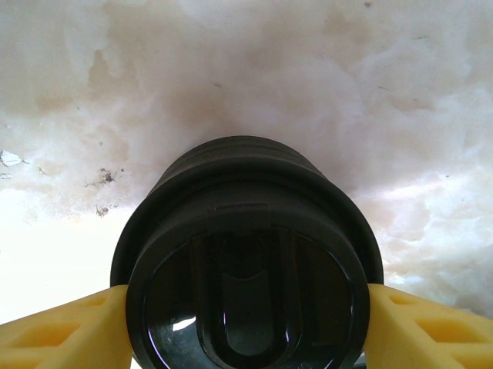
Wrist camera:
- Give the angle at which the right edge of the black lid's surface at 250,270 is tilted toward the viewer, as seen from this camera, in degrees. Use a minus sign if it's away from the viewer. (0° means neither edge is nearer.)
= -3
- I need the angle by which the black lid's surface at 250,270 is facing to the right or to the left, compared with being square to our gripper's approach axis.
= 2 degrees right
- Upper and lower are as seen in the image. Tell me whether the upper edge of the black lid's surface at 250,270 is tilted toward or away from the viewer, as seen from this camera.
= toward
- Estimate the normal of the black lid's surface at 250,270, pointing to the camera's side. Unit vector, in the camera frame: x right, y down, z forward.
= (0.03, 0.19, -0.98)
